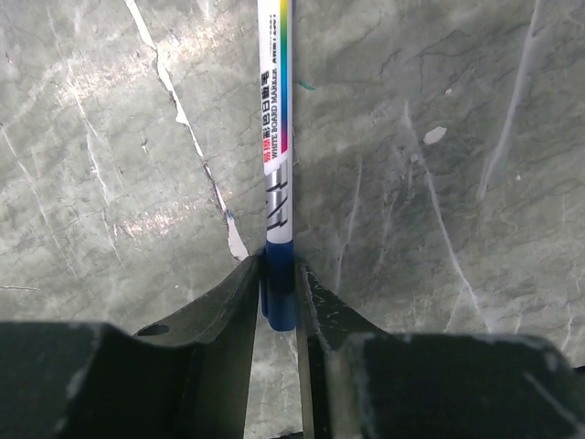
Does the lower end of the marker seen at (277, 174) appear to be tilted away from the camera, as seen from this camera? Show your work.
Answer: Ends: lower (281, 330); upper (273, 0)
Axis, upper to lower (right, down, forward): x=0.01, y=0.94, z=0.35
Result: Yes.
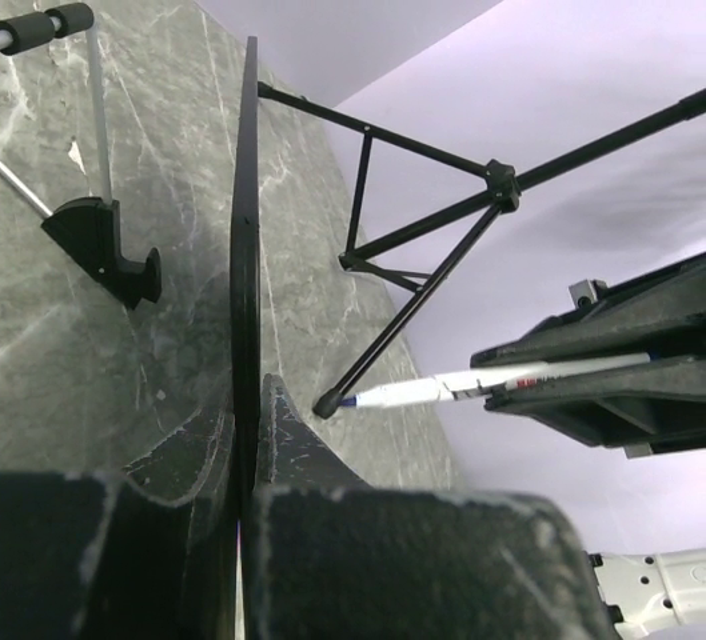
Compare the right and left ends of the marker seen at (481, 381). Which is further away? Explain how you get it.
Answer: Ends: right (649, 354); left (340, 403)
Axis, left to right (right, down, forward): x=0.93, y=-0.11, z=0.34
Result: Right.
